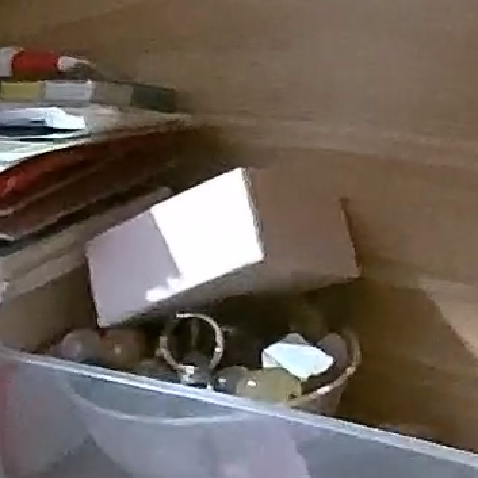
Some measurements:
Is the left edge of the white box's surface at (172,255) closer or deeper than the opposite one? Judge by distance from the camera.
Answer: deeper
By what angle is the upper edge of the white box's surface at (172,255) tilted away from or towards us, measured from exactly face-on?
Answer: 3° away
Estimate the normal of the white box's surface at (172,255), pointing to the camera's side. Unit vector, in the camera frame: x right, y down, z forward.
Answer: (-0.55, -0.06, -0.84)
